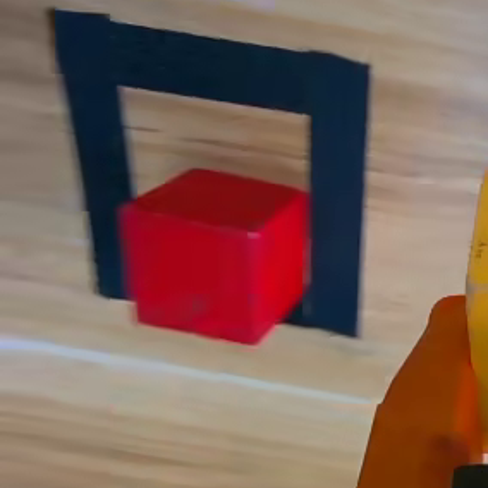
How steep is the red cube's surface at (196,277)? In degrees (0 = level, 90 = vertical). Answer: 0°
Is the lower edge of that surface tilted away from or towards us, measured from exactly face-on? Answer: away from us
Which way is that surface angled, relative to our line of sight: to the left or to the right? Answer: to the left
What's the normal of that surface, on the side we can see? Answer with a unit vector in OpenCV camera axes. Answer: x=-0.43, y=0.40, z=-0.81
